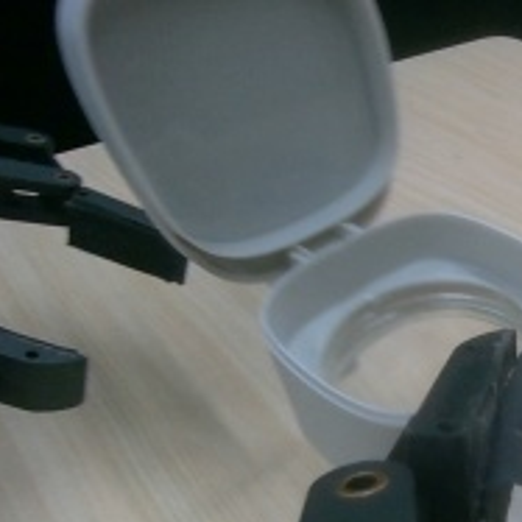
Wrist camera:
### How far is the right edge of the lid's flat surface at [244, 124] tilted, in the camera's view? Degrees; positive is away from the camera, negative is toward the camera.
31

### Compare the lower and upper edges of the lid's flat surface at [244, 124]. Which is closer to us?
Upper

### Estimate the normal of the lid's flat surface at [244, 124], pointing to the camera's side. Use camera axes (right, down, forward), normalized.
x=0.52, y=0.32, z=-0.79

